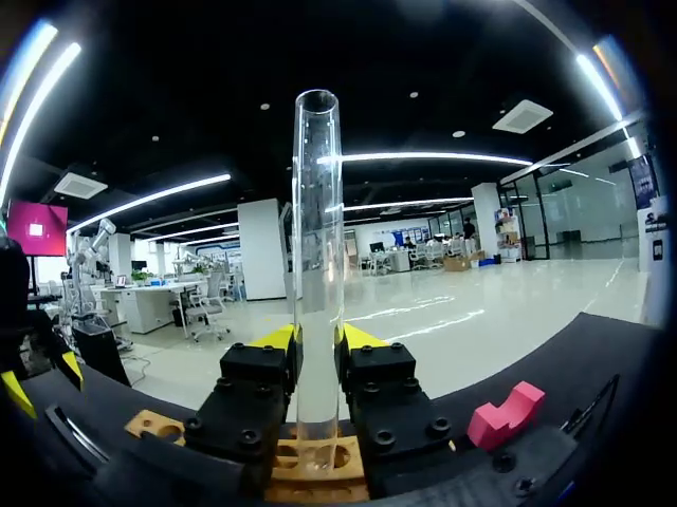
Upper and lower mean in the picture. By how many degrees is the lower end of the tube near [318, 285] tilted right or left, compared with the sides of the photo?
1° right
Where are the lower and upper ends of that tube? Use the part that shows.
[323, 475] and [317, 90]
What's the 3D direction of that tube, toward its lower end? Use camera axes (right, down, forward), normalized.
(0.02, 1.00, -0.09)
